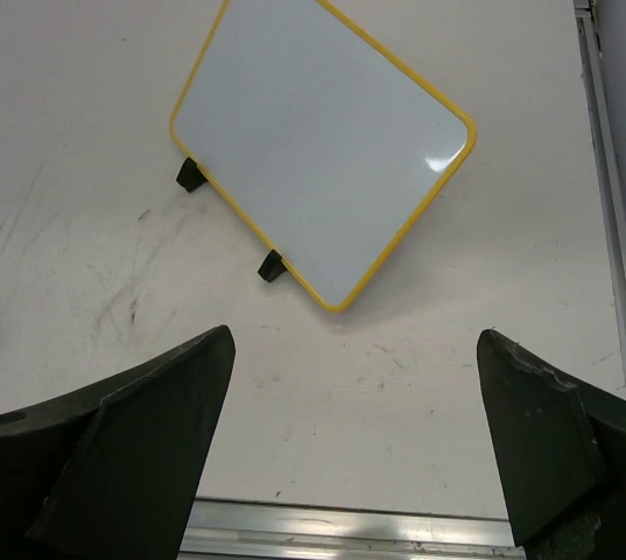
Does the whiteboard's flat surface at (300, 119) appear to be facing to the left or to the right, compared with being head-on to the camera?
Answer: Left
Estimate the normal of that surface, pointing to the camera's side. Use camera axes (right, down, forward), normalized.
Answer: x=-0.54, y=0.13, z=-0.83
